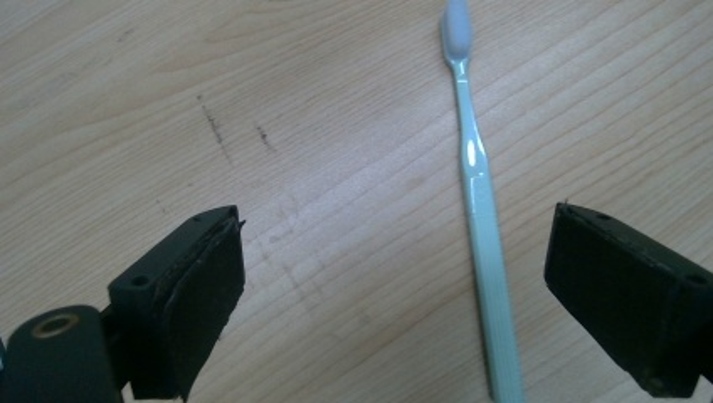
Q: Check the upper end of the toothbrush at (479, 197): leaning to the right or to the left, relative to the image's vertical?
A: left
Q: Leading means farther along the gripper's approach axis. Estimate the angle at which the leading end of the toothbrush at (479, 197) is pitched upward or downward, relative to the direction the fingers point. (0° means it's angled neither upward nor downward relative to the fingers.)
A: up by 66 degrees
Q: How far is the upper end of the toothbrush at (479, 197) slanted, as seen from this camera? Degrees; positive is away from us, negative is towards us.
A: 6
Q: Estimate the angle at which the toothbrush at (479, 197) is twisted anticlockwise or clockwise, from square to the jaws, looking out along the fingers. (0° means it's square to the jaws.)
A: anticlockwise by 7 degrees
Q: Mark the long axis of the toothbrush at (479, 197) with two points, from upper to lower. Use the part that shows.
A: (447, 1) and (510, 402)
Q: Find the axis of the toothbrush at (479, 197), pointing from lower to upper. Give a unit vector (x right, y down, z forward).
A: (-0.11, -0.99, 0.12)
